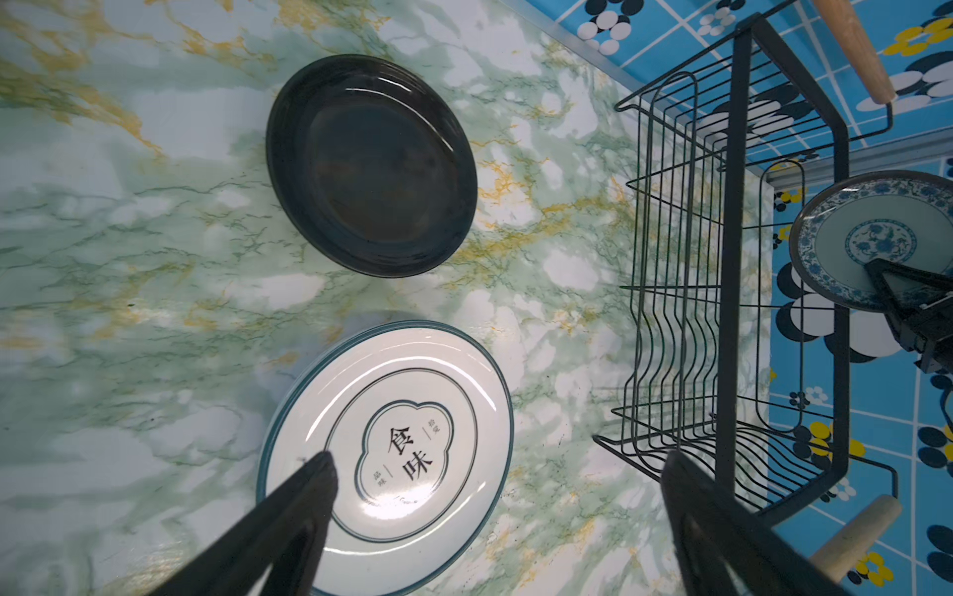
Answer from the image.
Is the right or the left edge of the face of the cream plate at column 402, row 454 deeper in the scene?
right

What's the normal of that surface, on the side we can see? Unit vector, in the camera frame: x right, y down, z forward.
x=0.47, y=0.02, z=-0.88

